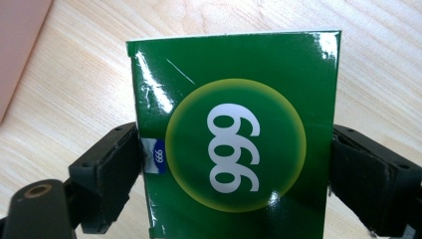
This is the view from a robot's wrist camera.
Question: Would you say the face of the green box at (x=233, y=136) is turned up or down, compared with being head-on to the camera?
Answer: Down.

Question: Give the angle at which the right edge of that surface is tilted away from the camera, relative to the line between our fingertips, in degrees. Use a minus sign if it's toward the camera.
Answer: -4

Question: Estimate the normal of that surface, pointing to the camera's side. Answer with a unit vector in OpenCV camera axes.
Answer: x=-0.07, y=0.23, z=-0.97

